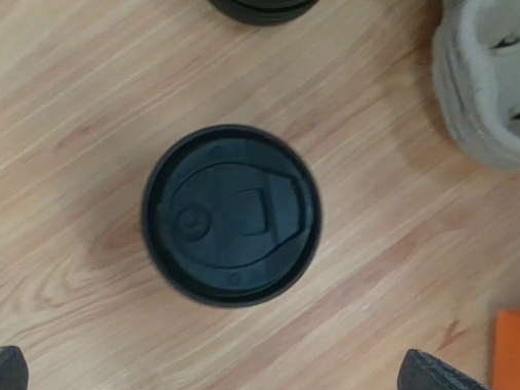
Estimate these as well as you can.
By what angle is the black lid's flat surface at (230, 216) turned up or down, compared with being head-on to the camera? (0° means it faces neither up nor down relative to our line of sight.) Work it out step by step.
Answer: Normal (right, down, forward): x=0.13, y=-0.12, z=-0.98
Result: 5° up
